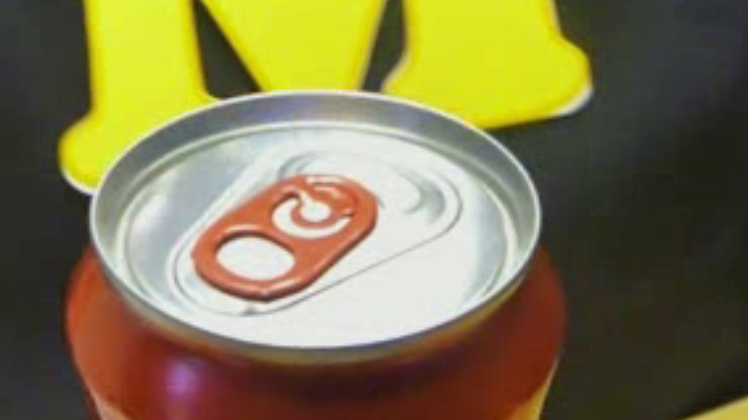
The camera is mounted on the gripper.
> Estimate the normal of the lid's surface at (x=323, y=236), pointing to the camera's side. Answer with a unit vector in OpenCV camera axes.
(0.04, -0.70, -0.71)
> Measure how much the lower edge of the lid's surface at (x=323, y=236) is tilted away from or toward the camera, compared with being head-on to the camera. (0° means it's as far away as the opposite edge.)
42 degrees toward the camera
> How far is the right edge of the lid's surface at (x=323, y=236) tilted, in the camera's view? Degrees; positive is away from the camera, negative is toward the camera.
0
